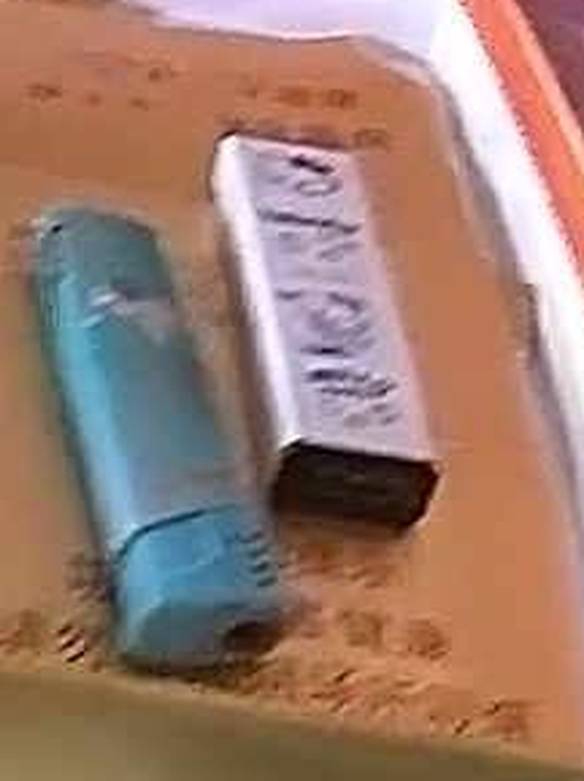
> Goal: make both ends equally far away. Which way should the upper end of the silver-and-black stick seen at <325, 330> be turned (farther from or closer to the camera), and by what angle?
Turn it closer to the camera by 48°
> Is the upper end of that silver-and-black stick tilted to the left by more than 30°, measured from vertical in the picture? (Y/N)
N
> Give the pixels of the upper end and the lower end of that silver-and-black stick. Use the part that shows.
<268, 125> and <371, 537>
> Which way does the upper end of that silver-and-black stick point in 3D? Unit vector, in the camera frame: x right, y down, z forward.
(-0.14, -0.69, 0.71)
